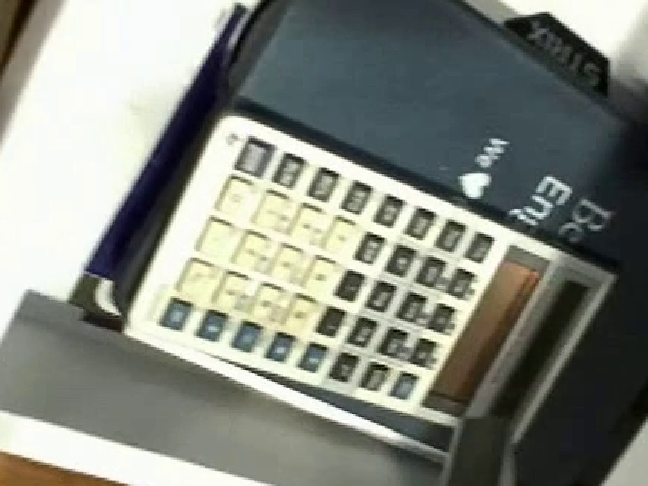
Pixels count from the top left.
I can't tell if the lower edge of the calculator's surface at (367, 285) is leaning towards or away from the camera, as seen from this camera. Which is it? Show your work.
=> Normal (right, down, forward): (0.16, 0.41, -0.90)
Result: away
